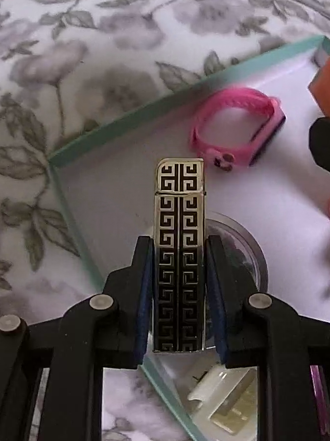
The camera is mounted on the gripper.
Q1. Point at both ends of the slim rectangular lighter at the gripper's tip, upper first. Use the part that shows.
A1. column 182, row 158 and column 176, row 352

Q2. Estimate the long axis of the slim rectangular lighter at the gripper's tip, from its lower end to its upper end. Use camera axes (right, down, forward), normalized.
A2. x=0.04, y=-0.98, z=0.19

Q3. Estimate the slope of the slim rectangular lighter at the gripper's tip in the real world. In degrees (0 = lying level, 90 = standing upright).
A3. 1°

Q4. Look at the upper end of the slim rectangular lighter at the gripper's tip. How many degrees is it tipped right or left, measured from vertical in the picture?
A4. Right by 2°

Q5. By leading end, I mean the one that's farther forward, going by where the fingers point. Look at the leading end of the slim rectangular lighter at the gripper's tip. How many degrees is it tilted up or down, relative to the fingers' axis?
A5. Up by 54°

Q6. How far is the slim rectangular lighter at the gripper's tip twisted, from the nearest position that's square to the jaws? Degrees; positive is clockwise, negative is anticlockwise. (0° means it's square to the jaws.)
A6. 2

